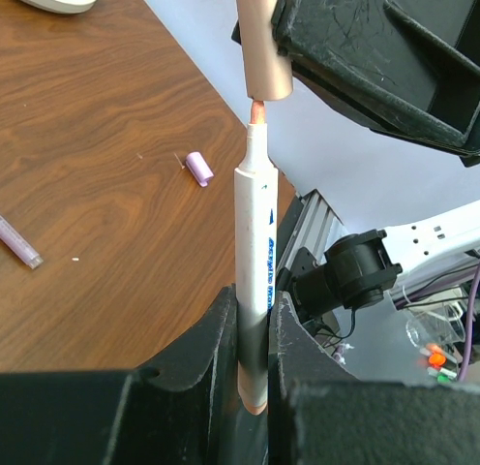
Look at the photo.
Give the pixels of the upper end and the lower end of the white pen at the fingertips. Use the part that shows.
(257,101) and (251,414)

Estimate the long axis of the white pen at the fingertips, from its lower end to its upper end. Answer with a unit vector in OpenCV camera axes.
x=0.00, y=-0.93, z=-0.36

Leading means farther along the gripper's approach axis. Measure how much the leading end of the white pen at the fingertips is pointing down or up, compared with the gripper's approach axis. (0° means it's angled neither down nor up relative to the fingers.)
63° up.

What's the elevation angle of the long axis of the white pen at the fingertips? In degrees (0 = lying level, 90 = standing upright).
39°.

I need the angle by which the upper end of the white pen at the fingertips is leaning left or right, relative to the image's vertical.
1° right.

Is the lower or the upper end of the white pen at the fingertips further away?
Lower.

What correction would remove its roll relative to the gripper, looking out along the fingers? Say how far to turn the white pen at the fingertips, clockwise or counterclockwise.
Turn it 2° counterclockwise.

